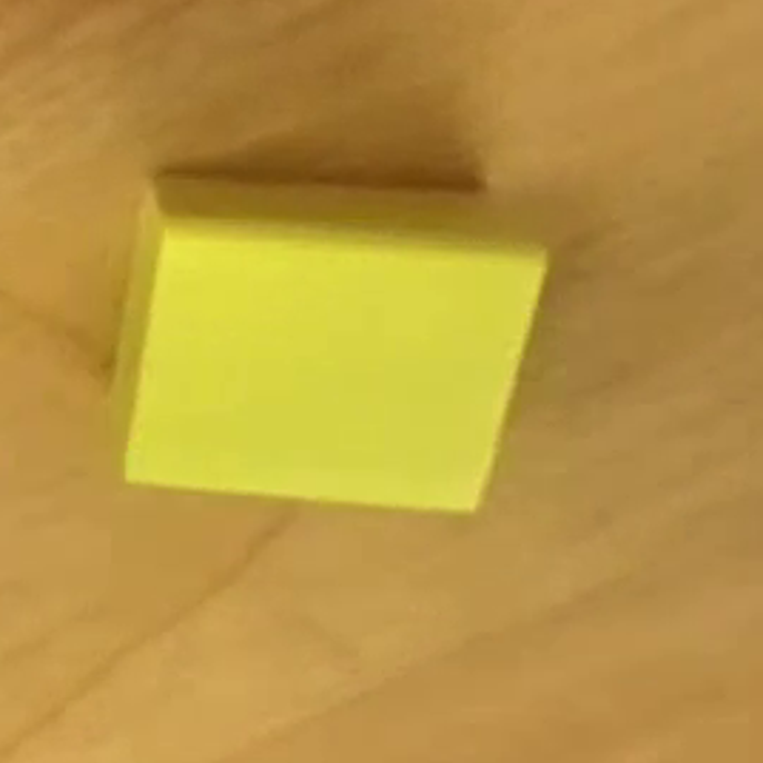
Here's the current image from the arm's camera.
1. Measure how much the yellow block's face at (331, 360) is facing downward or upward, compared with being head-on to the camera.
Downward by 25°.
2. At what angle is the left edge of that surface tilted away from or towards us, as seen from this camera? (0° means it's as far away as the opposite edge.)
Towards us by 6°.
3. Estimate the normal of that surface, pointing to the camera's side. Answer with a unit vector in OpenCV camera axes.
x=0.11, y=0.42, z=-0.90
